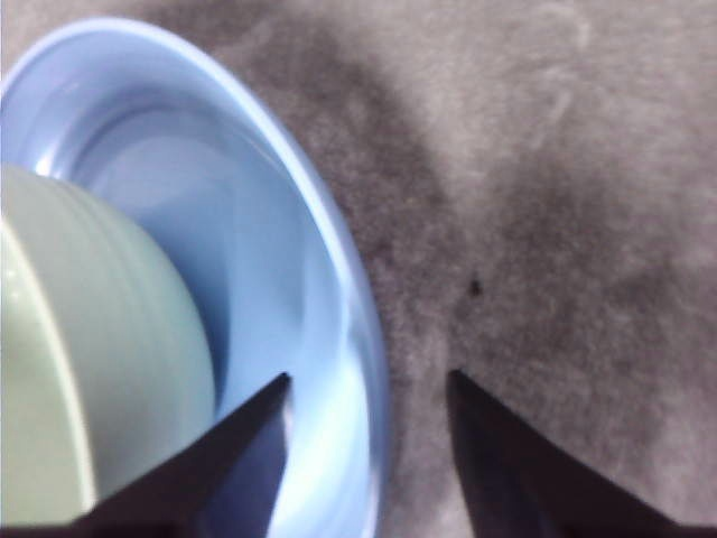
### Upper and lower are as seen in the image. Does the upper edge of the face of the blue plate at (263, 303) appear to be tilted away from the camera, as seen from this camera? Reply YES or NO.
NO

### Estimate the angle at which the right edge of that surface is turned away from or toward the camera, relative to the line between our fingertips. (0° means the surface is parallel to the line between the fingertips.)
Toward by 33 degrees.

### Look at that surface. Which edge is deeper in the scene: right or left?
Left.

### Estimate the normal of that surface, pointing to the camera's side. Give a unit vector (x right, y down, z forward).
(-0.56, 0.15, -0.82)

